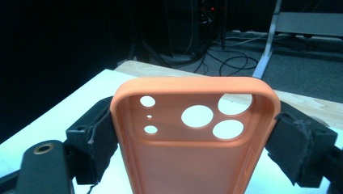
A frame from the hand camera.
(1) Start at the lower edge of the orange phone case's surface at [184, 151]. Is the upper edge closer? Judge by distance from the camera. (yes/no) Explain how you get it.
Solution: Normal (right, down, forward): [-0.04, 0.45, -0.89]
Result: Yes.
